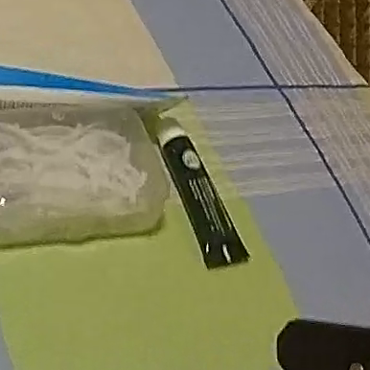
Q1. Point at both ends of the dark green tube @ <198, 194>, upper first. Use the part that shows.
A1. <163, 121> and <230, 268>

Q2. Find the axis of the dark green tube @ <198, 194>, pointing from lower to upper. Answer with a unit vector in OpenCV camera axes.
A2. (-0.40, -0.85, 0.36)

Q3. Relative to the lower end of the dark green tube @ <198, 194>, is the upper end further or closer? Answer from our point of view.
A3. further

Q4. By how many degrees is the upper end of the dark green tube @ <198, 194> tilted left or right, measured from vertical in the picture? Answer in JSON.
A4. {"direction": "left", "degrees": 25}

